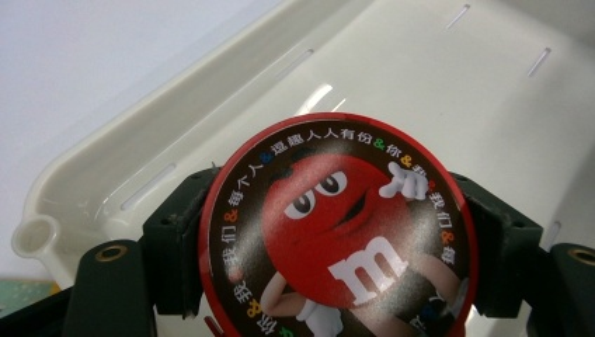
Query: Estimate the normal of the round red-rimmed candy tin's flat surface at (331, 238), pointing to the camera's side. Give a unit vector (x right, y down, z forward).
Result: (0.03, -0.32, -0.95)
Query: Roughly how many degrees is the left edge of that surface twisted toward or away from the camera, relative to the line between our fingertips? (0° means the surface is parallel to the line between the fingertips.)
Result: 2° toward
